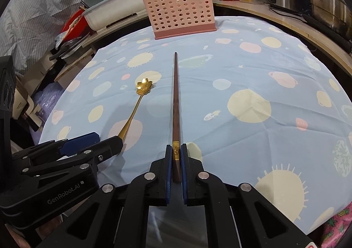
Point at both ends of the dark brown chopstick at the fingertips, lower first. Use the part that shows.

(176, 182) and (175, 52)

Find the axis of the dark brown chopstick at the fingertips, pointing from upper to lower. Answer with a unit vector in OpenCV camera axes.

(0.00, 0.78, -0.63)

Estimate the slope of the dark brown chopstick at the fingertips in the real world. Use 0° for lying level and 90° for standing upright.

3 deg

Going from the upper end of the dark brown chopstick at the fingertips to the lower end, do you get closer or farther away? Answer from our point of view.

closer

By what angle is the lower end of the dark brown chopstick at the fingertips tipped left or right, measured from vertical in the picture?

0 deg

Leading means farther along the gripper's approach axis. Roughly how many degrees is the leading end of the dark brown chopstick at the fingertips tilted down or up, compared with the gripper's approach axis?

up by 33 deg

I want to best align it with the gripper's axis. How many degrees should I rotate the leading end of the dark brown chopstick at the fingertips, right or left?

turn it right by 1 deg

